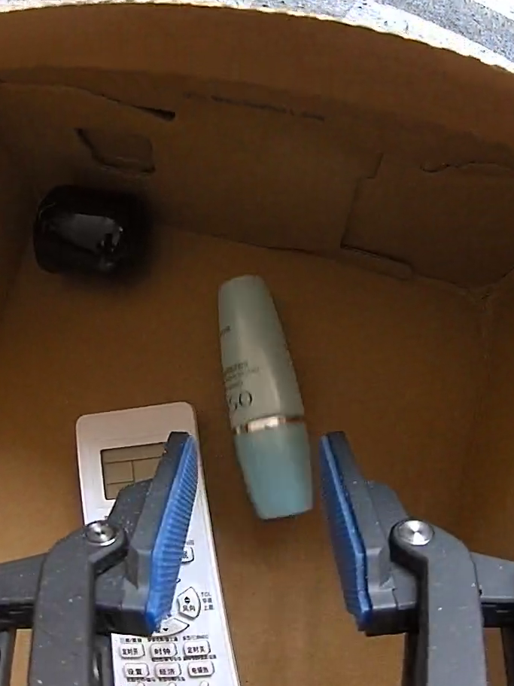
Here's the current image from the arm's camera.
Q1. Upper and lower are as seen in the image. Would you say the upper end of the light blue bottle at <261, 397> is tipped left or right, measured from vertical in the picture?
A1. Left

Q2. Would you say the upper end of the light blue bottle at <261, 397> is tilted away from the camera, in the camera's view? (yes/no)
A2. Yes

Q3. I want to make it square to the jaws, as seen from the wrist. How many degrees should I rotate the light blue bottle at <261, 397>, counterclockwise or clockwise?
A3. Turn it clockwise by 12 degrees

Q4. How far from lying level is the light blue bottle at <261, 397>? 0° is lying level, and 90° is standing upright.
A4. 3 degrees

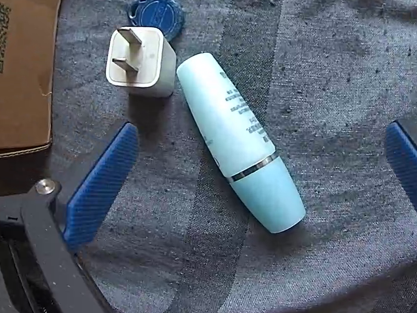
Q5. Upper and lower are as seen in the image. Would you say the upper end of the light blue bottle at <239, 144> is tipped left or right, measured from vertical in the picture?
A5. Left

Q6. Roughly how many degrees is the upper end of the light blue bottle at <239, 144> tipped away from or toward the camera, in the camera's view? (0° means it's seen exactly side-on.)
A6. 0 degrees

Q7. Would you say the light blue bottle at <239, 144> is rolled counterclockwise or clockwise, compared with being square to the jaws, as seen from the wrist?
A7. Counterclockwise

